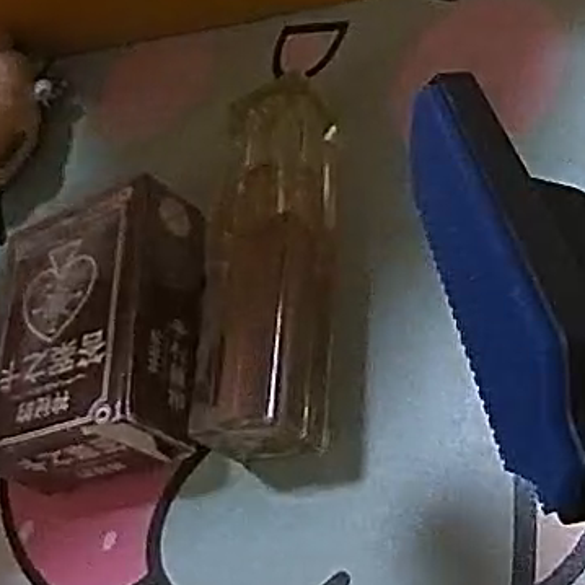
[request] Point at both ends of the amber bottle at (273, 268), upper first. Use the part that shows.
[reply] (290, 76) and (252, 457)
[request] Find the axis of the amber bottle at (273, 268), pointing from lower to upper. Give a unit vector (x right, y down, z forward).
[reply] (0.07, -0.91, 0.42)
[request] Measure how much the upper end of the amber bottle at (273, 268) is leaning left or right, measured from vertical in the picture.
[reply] Right by 6°.
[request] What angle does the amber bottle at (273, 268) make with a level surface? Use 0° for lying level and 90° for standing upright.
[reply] 1°.
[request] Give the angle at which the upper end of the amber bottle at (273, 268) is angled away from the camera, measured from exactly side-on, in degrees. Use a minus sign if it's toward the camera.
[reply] 27
